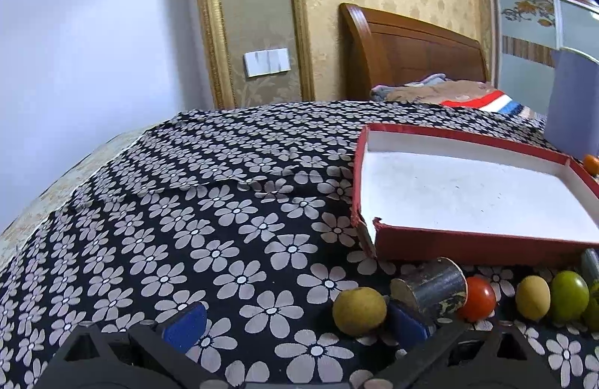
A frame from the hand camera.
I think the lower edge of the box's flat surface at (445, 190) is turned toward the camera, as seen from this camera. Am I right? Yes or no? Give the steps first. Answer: Normal (right, down, forward): (-0.08, -0.84, -0.54)
Result: yes
